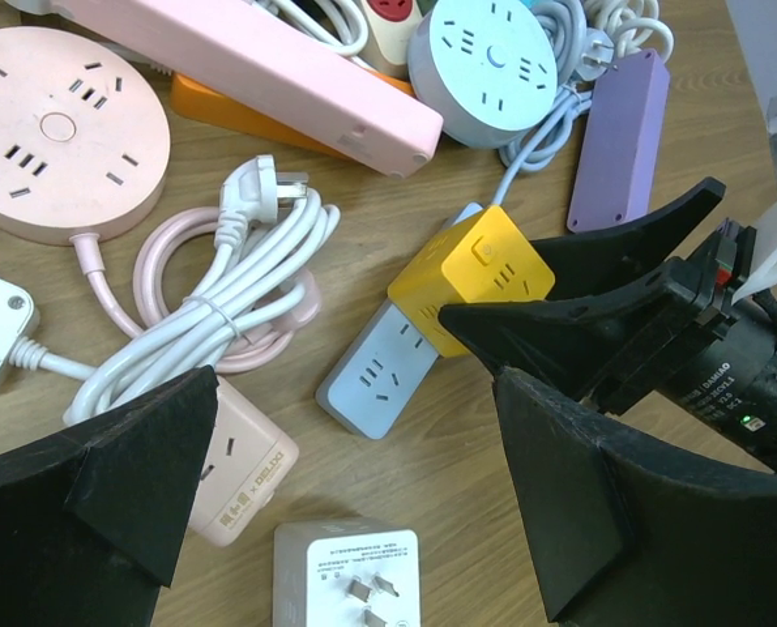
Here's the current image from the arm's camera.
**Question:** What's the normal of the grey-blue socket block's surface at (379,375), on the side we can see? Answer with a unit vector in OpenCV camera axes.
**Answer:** (0.46, -0.15, -0.87)

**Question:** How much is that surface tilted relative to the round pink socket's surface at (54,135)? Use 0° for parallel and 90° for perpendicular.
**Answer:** 1°

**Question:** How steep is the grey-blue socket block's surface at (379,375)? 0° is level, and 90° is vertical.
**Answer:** 1°

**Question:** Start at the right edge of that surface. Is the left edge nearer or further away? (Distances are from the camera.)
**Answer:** nearer

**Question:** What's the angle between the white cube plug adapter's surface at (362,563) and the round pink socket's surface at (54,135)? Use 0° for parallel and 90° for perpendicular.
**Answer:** 5°

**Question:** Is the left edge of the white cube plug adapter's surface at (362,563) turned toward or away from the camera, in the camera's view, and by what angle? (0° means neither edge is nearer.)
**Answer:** 25° toward the camera

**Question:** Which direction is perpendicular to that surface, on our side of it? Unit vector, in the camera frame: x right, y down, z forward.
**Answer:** (0.46, -0.24, -0.86)

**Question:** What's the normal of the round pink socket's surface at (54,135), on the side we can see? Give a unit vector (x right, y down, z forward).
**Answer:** (0.48, -0.16, -0.87)

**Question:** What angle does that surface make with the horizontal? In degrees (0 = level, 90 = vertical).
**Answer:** 1°

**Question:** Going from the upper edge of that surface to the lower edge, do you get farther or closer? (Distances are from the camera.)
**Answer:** closer

